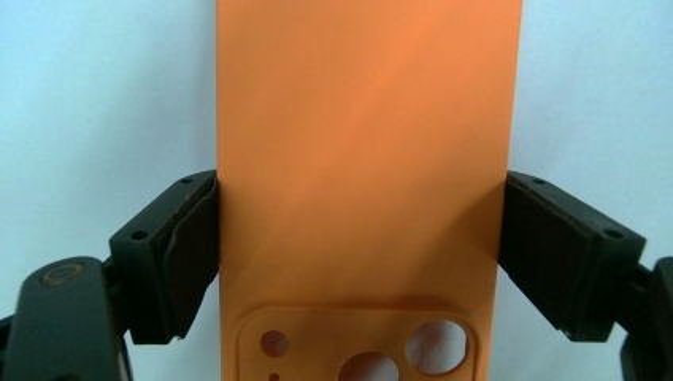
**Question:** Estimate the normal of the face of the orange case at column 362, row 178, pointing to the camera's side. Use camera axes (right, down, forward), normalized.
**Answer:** x=0.01, y=0.13, z=-0.99

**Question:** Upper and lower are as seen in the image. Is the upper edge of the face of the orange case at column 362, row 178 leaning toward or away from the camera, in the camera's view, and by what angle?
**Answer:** 6 deg toward the camera

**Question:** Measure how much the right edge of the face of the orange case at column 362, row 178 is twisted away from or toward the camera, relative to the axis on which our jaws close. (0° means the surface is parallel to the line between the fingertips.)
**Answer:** 1 deg away from the camera

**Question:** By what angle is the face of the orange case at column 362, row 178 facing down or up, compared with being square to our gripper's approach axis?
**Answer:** 10 deg up

